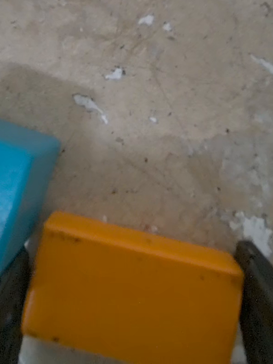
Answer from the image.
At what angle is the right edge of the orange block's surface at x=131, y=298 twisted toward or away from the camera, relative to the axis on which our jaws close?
2 degrees toward the camera

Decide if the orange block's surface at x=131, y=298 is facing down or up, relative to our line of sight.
down

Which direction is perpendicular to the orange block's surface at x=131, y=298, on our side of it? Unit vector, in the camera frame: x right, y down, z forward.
x=0.00, y=0.18, z=-0.98

